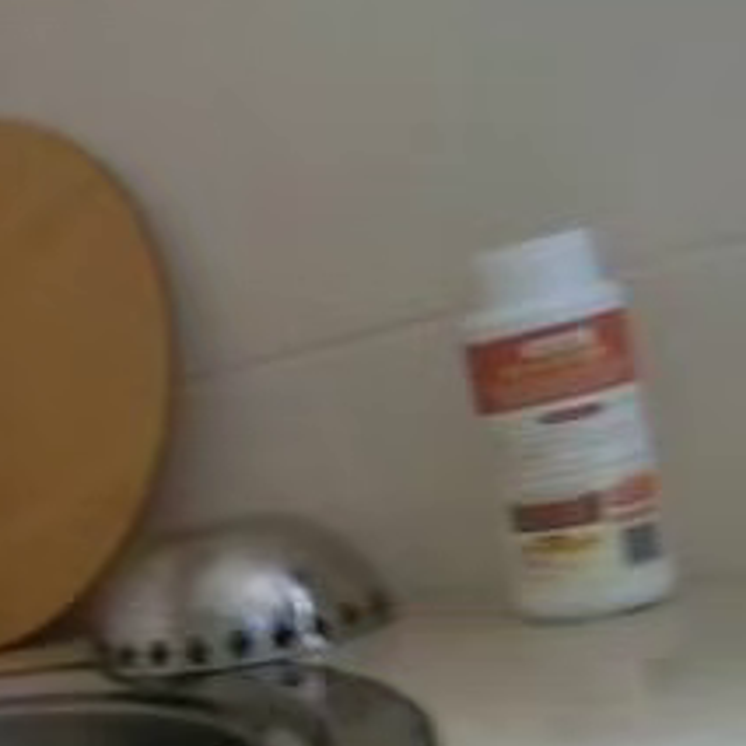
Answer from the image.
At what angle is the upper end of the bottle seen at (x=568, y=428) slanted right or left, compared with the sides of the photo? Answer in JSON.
{"direction": "left", "degrees": 11}
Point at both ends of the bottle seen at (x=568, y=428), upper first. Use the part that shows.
(x=530, y=241) and (x=606, y=614)
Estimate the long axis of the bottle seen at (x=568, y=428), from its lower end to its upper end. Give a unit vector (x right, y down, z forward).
[-0.22, -0.97, 0.04]
